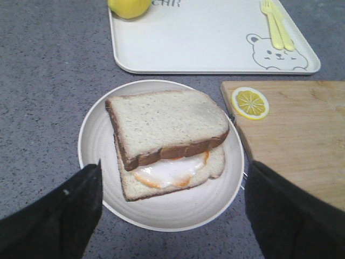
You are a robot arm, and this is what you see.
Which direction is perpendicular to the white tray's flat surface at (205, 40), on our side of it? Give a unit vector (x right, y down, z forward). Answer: (0.19, -0.52, -0.83)
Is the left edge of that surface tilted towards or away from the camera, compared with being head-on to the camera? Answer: towards
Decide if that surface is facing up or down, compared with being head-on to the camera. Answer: up
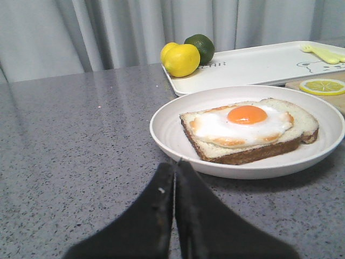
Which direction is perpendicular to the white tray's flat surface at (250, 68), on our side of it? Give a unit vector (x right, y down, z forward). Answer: (-0.12, -0.88, -0.47)
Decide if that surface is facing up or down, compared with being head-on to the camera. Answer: up
